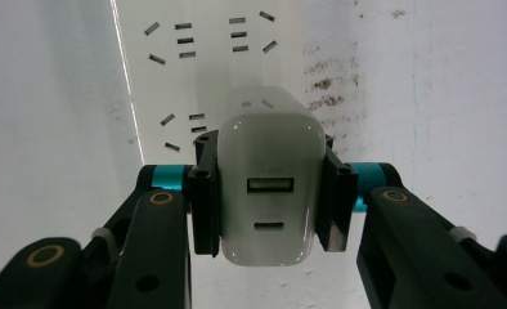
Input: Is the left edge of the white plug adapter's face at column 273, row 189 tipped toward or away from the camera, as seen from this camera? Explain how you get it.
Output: Normal (right, down, forward): [0.09, 0.32, -0.94]
Result: Toward
